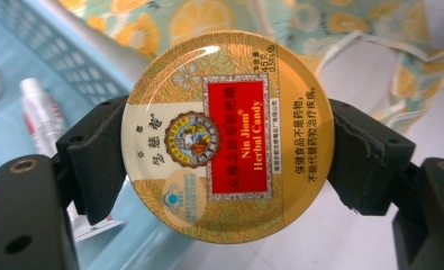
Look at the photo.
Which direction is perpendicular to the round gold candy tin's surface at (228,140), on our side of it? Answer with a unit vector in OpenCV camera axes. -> (0.06, 0.01, -1.00)
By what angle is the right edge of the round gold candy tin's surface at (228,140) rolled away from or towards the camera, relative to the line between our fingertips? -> 0°
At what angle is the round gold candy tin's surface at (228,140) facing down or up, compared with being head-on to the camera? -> 2° down
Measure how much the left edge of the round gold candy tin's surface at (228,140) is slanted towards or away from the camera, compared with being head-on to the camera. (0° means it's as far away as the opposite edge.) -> 5° towards
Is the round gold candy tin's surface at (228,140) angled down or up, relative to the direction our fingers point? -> up
